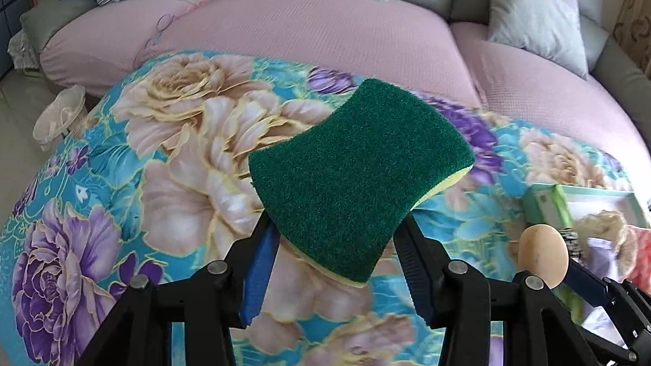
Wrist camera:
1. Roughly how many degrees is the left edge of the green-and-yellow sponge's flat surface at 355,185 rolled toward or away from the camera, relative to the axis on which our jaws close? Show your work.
Normal (right, down, forward): x=-0.01, y=-0.41, z=-0.91
Line between the fingertips: x=1.00, y=0.01, z=-0.02
Result: 0°
